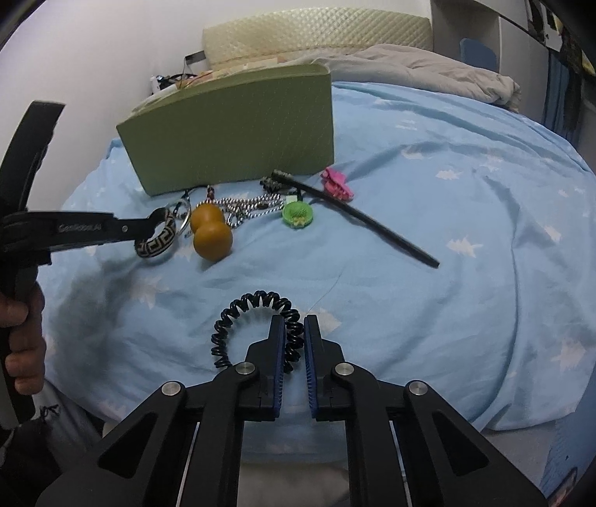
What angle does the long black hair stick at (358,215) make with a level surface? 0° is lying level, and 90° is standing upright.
1°
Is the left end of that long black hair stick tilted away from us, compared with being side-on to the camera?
Yes
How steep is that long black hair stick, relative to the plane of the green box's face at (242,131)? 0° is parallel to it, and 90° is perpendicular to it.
45°
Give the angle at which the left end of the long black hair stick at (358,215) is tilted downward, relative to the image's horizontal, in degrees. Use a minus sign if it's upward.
-30
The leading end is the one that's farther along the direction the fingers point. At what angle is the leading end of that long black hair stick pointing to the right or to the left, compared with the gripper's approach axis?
44° left
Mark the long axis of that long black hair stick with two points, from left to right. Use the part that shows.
(273,171) and (438,266)
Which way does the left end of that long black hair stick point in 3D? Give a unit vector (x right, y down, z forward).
x=-0.66, y=-0.52, z=0.54
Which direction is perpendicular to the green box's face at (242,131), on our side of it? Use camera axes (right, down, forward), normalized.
x=-0.06, y=0.72, z=-0.70
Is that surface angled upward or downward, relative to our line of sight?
Down
